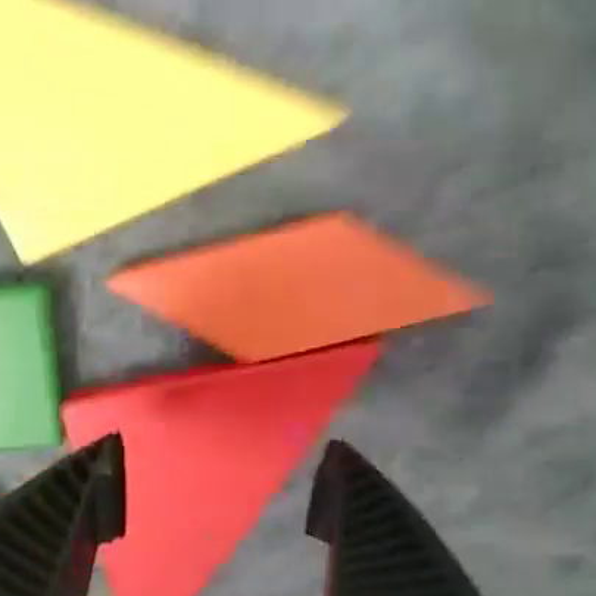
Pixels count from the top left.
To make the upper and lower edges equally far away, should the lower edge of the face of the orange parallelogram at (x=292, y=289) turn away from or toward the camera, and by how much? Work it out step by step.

Normal (right, down, forward): (0.15, 0.18, -0.97)
Result: Turn it toward the camera by 10°.

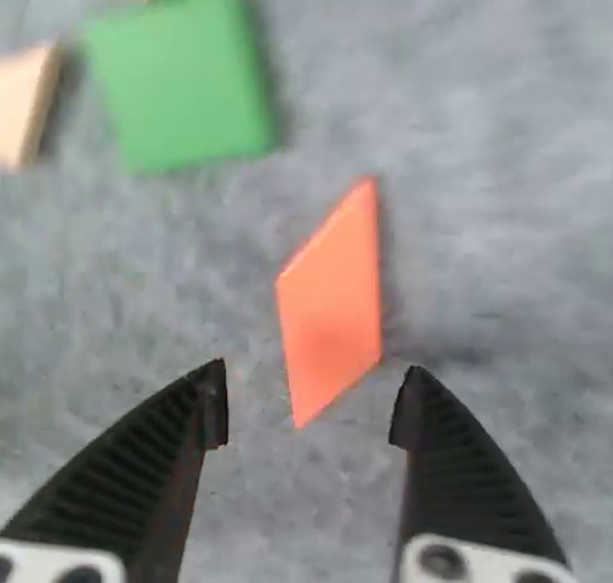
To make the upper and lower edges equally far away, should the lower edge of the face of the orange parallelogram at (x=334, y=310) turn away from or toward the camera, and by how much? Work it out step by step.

Normal (right, down, forward): (0.03, 0.45, -0.89)
Result: Turn it toward the camera by 29°.

